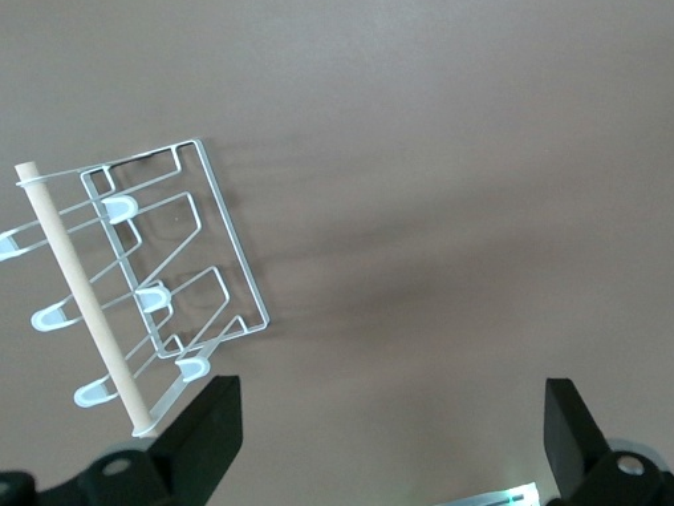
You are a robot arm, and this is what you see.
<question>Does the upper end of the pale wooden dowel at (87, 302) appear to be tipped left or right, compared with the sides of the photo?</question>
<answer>Left</answer>
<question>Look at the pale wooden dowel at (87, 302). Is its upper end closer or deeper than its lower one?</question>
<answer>Closer</answer>
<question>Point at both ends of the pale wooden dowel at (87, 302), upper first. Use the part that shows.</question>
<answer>(23, 163) and (149, 437)</answer>
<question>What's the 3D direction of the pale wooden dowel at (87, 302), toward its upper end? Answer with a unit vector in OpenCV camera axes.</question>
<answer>[-0.30, -0.91, -0.28]</answer>
